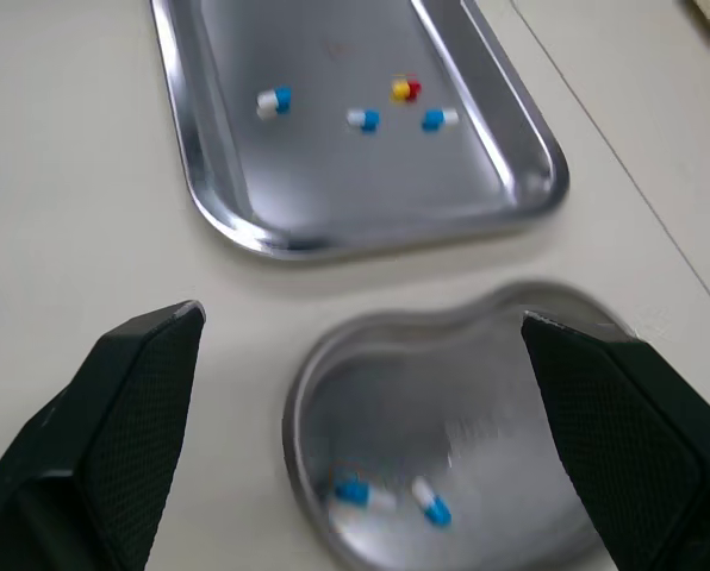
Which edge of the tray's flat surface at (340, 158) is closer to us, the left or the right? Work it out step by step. Normal (right, down, forward): x=0.26, y=-0.43, z=-0.86
Result: the left edge
